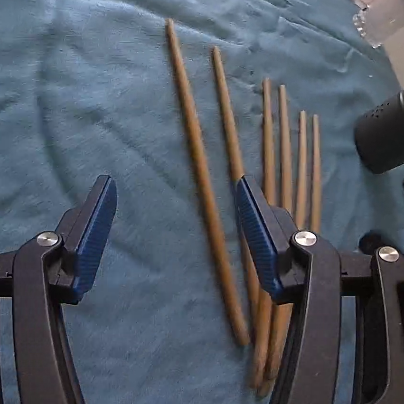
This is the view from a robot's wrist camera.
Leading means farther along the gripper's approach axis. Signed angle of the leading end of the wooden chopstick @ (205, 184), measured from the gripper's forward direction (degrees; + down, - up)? -51
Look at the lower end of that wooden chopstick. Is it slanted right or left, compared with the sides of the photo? Right
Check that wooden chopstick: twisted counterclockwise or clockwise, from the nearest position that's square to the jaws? Counterclockwise
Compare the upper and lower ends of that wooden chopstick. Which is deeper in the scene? Upper
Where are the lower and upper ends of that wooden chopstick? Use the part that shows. (239, 346) and (168, 18)
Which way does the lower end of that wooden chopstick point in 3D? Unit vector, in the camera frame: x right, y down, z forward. [0.21, 0.98, -0.08]
